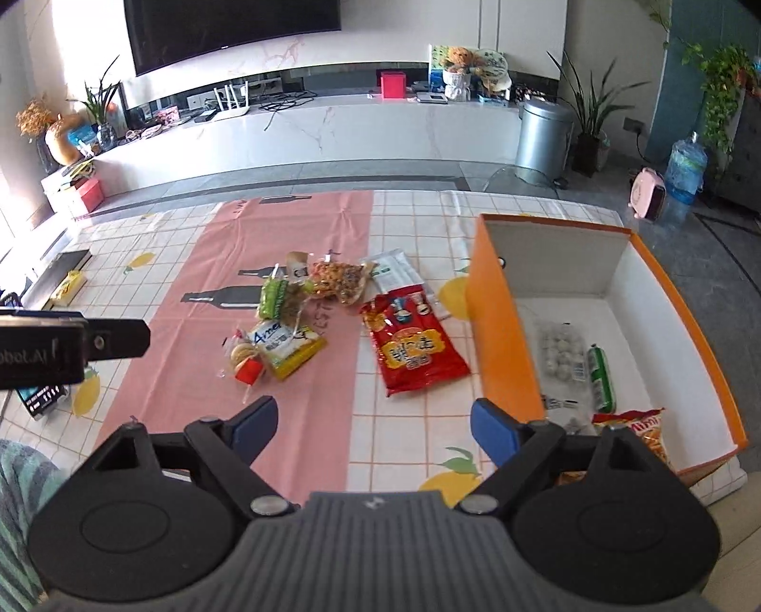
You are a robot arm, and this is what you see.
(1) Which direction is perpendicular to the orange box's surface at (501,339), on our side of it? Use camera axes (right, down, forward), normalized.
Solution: (-1.00, 0.00, 0.03)
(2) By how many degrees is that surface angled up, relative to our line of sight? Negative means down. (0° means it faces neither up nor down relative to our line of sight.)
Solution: -1
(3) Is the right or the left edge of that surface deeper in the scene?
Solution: Left.
